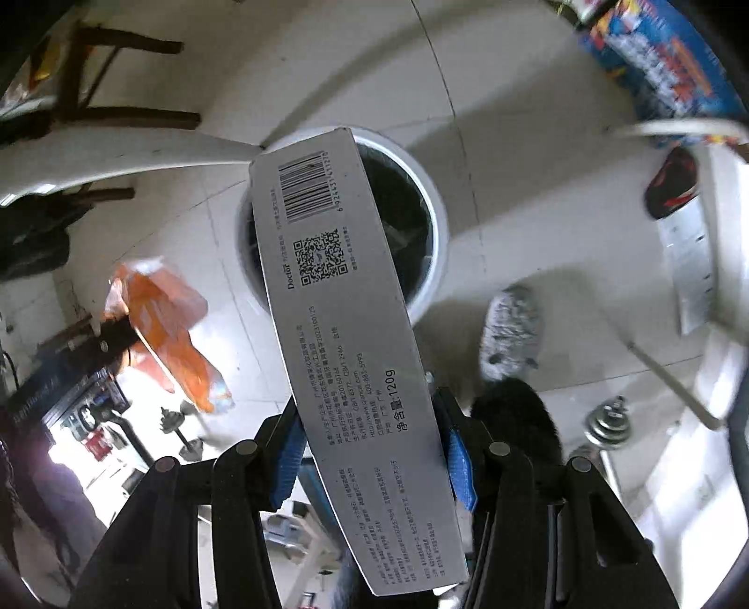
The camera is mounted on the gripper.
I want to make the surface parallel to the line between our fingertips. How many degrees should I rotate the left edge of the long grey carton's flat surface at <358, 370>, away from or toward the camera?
turn it 1° toward the camera
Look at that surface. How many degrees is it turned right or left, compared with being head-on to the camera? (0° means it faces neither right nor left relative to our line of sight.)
4° left
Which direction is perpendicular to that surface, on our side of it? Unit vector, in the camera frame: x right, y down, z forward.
x=-0.01, y=-0.12, z=-0.99
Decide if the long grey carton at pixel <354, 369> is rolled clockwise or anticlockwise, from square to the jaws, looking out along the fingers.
anticlockwise
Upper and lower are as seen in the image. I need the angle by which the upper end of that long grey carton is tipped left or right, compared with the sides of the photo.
16° left
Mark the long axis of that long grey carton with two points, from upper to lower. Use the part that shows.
<295, 137> and <428, 593>
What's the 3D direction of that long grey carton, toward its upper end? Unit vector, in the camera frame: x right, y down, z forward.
x=-0.28, y=-0.95, z=0.12
